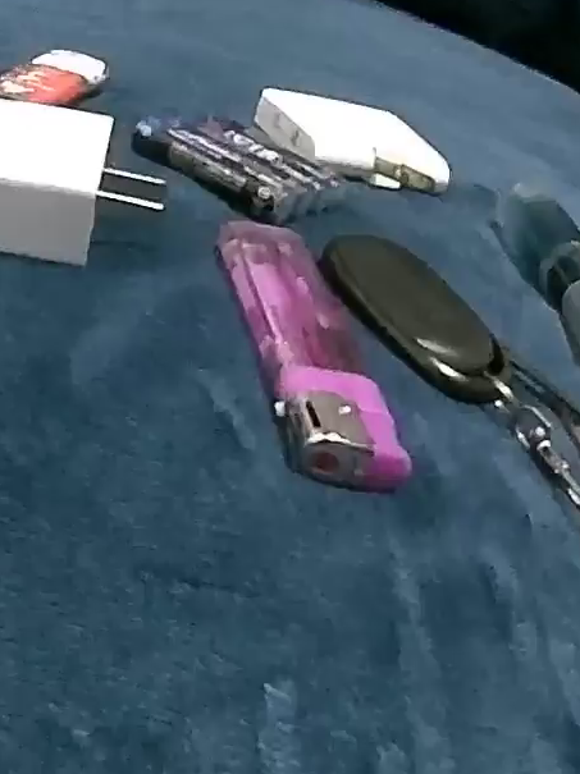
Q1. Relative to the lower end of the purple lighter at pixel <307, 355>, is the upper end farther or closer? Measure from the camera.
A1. farther

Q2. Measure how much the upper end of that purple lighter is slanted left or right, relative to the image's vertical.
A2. left by 22°

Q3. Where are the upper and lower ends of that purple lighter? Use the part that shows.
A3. <243, 215> and <361, 500>

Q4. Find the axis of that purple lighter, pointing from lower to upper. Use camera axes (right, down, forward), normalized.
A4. [-0.21, -0.66, 0.72]

